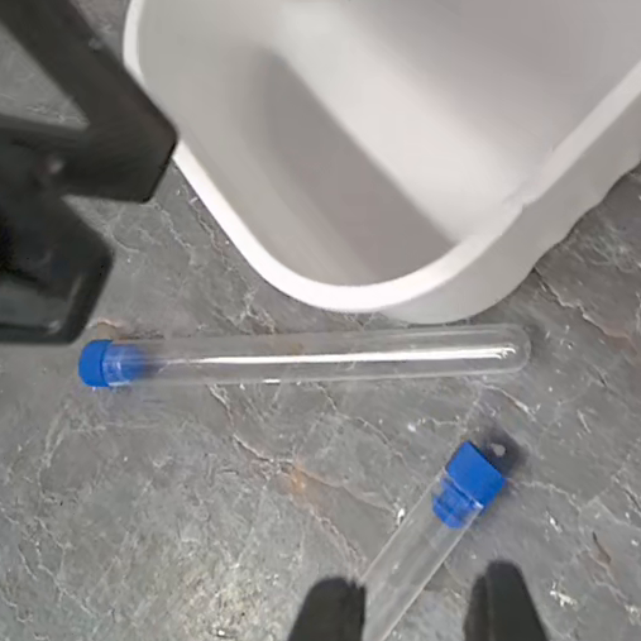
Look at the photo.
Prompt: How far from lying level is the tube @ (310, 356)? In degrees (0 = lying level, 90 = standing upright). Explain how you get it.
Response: Ends: right (528, 346); left (79, 366)
Axis, left to right (right, down, forward): x=0.91, y=-0.04, z=-0.42
Up: x=-0.44, y=-0.25, z=-0.86
Result: 1 degree.

